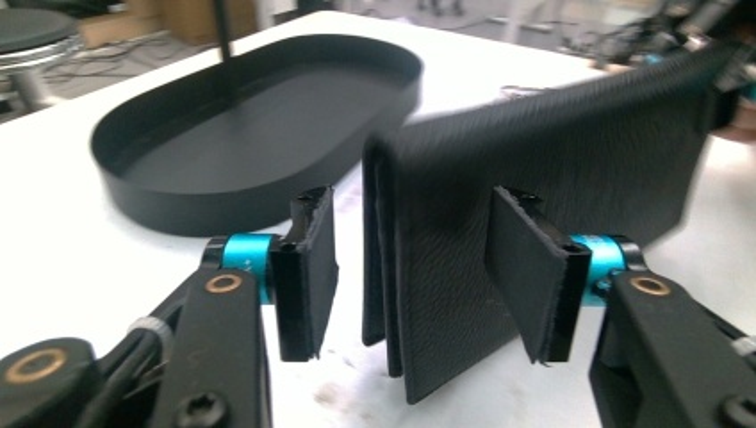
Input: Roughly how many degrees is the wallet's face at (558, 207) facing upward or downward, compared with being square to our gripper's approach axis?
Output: 6 deg downward
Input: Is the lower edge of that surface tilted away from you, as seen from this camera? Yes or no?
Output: Yes
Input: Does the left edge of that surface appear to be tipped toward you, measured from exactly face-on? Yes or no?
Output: Yes
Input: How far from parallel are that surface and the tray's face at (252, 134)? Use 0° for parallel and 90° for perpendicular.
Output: 73 deg
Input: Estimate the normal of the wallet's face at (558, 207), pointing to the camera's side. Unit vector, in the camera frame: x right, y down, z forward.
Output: [0.46, 0.36, -0.81]
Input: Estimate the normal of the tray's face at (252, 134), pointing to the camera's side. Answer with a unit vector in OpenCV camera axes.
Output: [0.07, -0.75, -0.66]
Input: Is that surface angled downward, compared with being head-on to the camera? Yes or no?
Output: No
